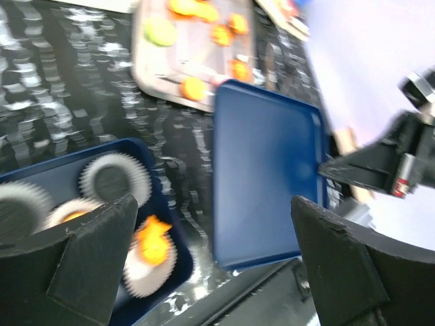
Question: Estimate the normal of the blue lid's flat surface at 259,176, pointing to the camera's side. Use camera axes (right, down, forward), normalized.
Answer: (0.59, -0.08, -0.80)

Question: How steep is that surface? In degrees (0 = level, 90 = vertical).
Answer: 8 deg

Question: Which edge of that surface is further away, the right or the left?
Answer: the right edge

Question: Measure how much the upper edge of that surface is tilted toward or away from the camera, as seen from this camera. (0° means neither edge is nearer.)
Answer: away from the camera by 4 deg

